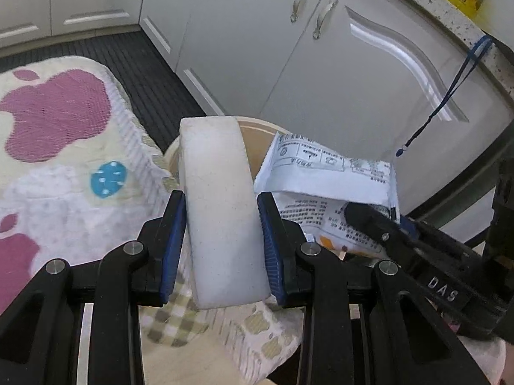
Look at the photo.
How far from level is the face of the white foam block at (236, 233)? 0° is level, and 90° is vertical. 15 deg
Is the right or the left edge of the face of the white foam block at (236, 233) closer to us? left
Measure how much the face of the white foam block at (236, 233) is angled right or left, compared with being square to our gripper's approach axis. right by 14 deg
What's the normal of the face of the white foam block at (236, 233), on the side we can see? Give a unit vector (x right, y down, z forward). (0.31, -0.25, -0.92)
